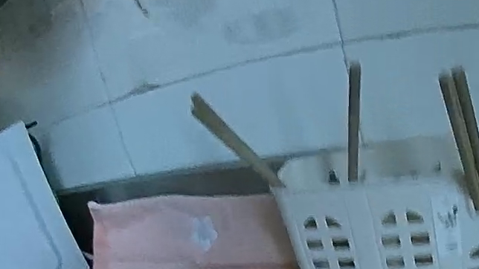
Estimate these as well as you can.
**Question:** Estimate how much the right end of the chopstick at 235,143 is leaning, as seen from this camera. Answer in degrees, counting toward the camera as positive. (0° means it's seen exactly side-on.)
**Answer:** -20

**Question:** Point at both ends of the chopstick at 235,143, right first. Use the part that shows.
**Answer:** 282,187 and 188,99

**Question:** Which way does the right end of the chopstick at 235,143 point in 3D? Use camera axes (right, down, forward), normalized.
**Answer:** [0.68, 0.65, 0.33]

